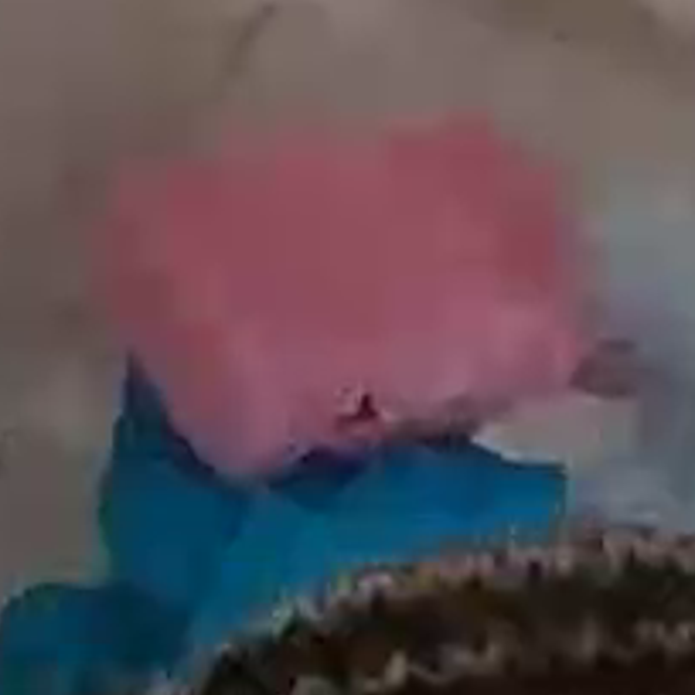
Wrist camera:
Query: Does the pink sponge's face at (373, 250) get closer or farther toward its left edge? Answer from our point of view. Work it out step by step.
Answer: Normal (right, down, forward): [0.23, -0.64, -0.73]
Result: Closer
